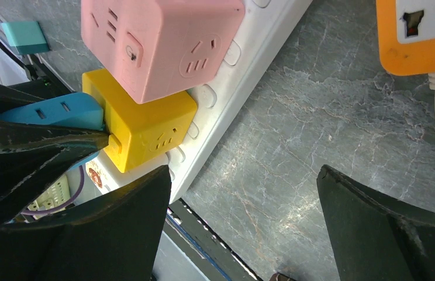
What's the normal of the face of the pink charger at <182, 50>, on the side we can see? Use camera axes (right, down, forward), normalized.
[0.65, 0.71, -0.27]

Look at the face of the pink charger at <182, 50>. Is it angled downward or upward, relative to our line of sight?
down

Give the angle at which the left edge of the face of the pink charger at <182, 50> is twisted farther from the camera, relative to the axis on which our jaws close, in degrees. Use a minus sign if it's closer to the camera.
-42

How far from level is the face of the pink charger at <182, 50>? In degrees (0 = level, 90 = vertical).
87 degrees

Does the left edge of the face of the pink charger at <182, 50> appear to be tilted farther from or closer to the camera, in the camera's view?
closer

